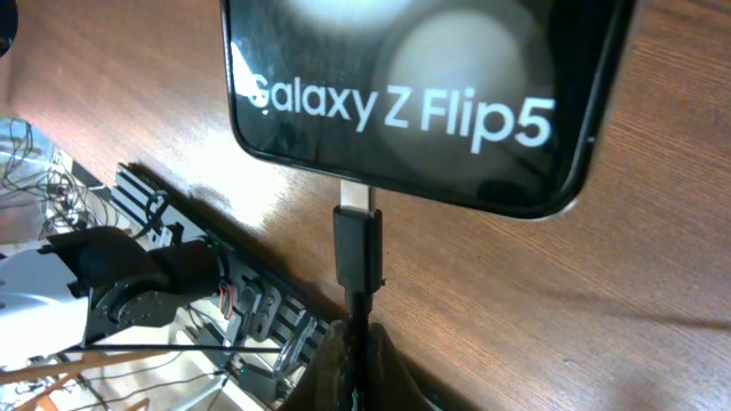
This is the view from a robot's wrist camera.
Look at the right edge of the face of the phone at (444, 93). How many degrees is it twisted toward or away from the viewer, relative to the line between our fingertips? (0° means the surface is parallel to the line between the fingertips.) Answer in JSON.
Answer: {"direction": "toward", "degrees": 29}
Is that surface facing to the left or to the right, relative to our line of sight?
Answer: left
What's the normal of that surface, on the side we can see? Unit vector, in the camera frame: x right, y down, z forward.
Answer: (-0.48, 0.29, -0.83)
